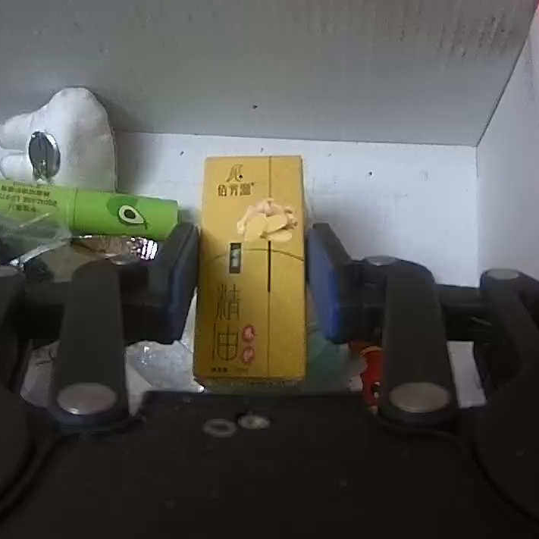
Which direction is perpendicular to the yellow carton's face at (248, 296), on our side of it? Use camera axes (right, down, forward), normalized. (-0.07, -0.33, -0.94)
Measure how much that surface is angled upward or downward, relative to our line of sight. 17° up.
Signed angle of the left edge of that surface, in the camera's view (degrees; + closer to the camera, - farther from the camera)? -6
